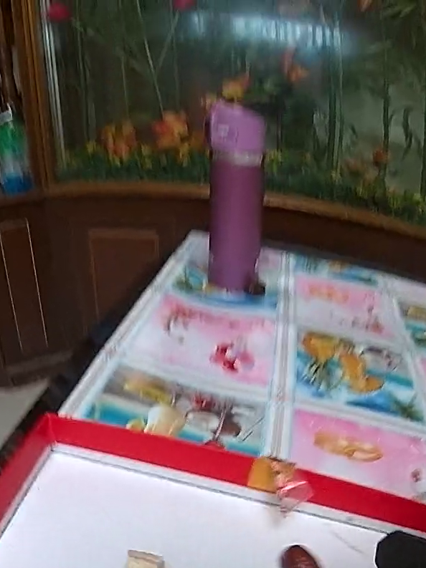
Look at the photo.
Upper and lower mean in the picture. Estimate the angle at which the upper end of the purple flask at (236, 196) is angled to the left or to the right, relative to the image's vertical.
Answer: 0°.
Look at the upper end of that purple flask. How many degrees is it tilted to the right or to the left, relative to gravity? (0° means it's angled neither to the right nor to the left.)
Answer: To the left by 4°.
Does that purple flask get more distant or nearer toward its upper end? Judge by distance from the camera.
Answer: Nearer.
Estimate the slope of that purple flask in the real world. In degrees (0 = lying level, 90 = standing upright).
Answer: 86°.
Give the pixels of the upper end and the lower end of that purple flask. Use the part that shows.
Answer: (234, 102) and (233, 291)
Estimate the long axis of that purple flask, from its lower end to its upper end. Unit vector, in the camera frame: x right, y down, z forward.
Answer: x=0.04, y=-0.92, z=-0.38
